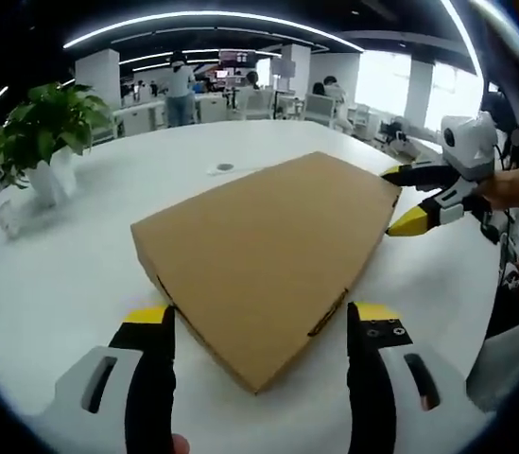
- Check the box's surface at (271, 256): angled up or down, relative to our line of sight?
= Up
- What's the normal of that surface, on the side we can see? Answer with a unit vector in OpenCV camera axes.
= x=0.07, y=-0.75, z=-0.66
